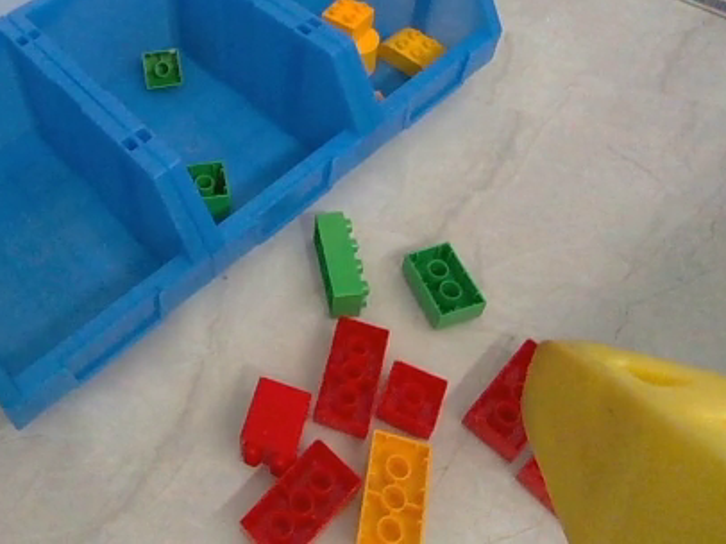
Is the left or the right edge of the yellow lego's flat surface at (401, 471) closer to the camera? Left
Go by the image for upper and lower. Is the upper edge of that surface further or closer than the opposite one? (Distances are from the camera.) Further
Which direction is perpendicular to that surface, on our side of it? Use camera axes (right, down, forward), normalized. (0.13, -0.45, -0.88)
